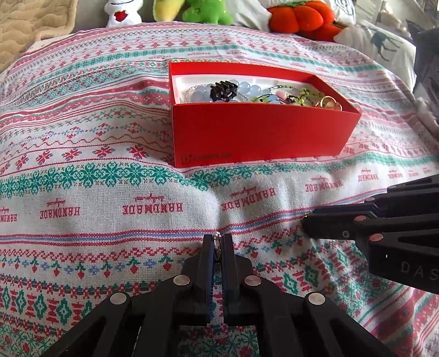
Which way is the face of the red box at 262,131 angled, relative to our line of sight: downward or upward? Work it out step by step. Normal (right, down, forward): x=0.23, y=0.75, z=-0.63
Result: down
